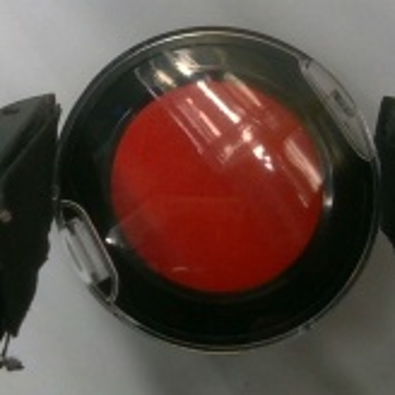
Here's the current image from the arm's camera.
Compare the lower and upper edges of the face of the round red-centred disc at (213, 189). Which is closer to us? lower
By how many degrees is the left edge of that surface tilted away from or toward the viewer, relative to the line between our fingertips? 3° away
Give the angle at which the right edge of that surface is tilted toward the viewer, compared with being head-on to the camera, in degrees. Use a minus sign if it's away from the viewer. -3
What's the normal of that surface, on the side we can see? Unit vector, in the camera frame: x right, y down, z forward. x=0.03, y=-0.14, z=-0.99
